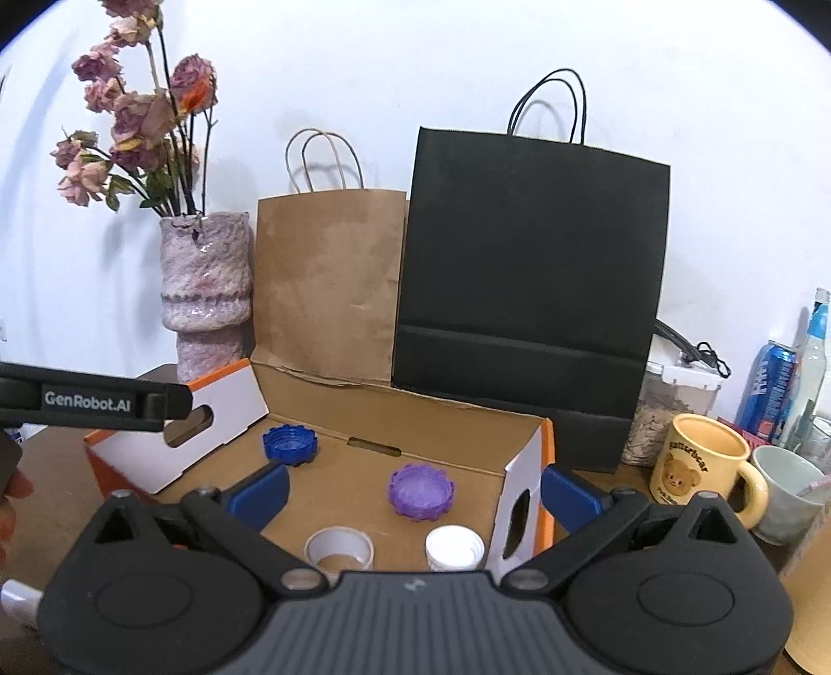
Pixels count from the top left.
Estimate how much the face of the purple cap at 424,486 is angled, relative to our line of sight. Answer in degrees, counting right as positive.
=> 3
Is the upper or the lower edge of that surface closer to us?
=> Lower.
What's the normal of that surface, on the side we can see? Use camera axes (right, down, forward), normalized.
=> (0.02, -0.92, -0.38)
